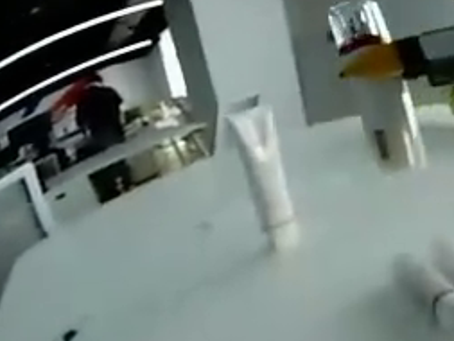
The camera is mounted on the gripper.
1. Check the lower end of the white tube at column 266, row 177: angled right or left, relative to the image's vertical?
Right.
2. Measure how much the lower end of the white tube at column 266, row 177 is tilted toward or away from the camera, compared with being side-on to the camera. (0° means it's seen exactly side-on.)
Away by 15 degrees.
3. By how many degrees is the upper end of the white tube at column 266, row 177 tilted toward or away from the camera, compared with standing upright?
Away by 1 degree.
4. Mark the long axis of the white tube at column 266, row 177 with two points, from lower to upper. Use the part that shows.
column 283, row 246 and column 249, row 108
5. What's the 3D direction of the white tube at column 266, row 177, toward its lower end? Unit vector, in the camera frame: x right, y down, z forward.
(0.28, 0.94, 0.20)
